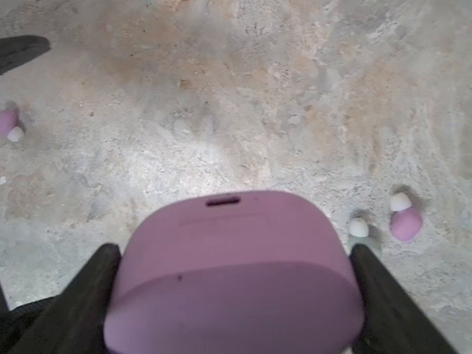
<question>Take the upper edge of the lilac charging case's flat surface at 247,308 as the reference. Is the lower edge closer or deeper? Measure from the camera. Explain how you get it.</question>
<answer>Normal (right, down, forward): (0.03, 0.56, -0.83)
Result: Deeper</answer>
